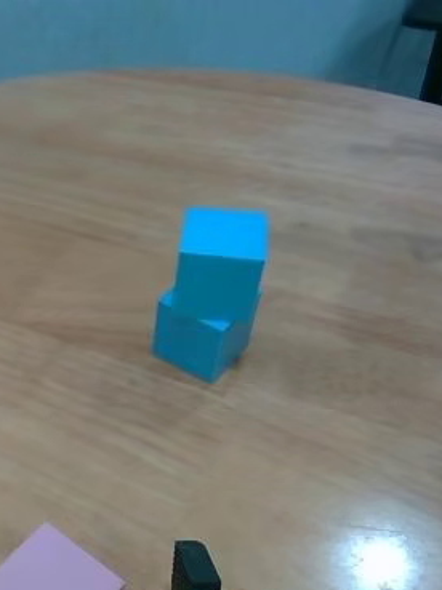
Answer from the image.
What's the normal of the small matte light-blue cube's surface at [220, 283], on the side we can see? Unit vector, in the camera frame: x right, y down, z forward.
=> x=-0.06, y=0.62, z=-0.78
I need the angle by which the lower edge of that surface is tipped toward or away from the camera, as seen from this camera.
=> away from the camera by 38 degrees
